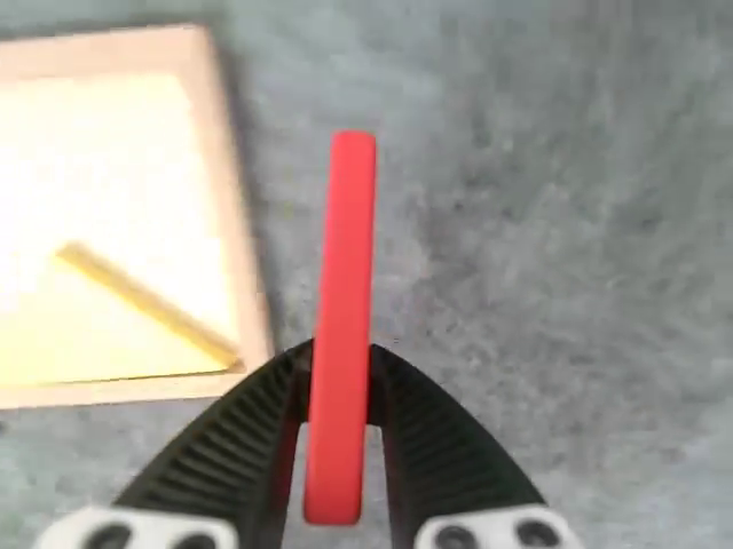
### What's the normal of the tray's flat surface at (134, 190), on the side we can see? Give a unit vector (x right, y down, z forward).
(-0.02, 0.38, -0.93)

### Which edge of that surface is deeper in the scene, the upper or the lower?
The lower edge

